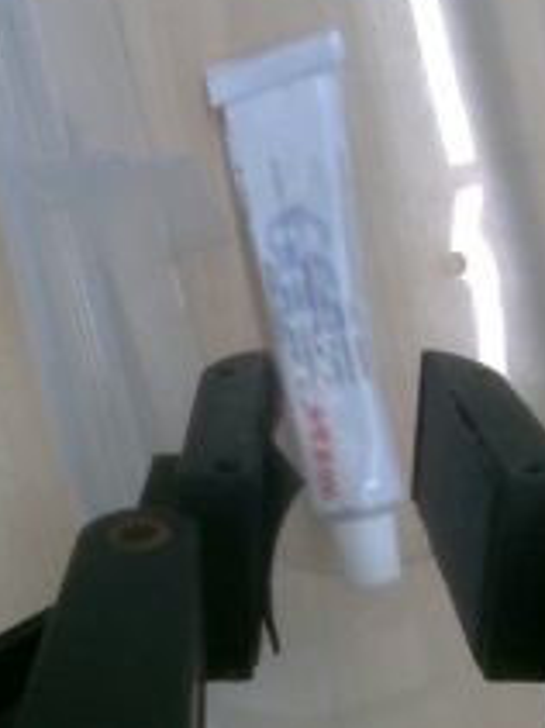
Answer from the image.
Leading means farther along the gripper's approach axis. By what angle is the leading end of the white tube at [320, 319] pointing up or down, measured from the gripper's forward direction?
73° up

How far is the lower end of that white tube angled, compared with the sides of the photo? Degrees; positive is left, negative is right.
-11

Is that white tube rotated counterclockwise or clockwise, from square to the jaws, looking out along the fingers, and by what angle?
12° counterclockwise

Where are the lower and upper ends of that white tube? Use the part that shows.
[371, 584] and [267, 45]

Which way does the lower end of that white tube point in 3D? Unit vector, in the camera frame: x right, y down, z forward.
[0.19, 0.98, 0.02]

